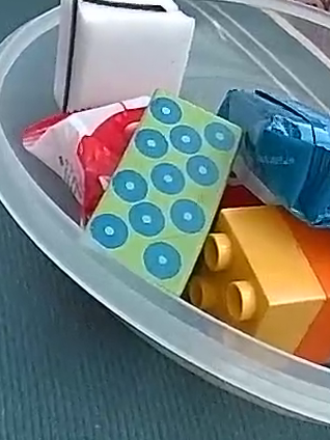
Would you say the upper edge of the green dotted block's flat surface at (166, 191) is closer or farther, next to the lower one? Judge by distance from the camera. farther
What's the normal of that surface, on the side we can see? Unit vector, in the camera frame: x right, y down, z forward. x=0.20, y=-0.53, z=-0.82
